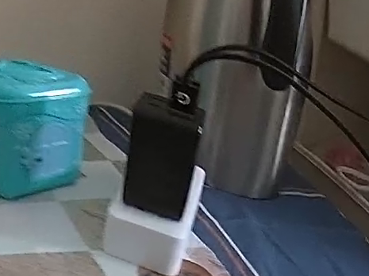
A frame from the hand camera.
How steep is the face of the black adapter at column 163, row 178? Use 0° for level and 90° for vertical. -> 89 deg
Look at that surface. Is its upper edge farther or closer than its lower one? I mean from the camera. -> closer
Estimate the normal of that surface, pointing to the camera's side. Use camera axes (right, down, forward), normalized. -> [-0.10, 0.33, -0.94]
